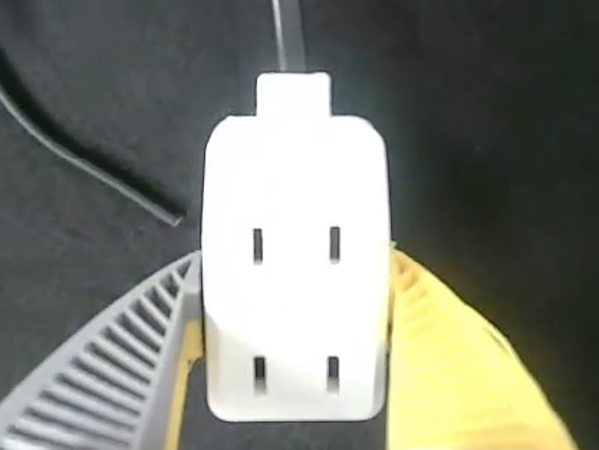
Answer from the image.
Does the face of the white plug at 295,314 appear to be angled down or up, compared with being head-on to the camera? Down
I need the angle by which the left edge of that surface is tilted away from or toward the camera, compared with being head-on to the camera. 1° toward
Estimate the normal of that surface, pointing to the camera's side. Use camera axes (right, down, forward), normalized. x=0.02, y=0.21, z=-0.98
